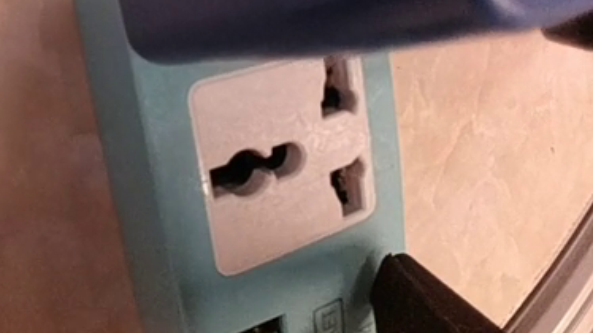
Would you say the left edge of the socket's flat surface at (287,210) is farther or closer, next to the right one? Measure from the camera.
Closer

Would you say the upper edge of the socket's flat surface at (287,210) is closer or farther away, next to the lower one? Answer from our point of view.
Closer

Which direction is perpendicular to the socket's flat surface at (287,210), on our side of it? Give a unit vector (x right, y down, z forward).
[0.54, 0.22, -0.82]

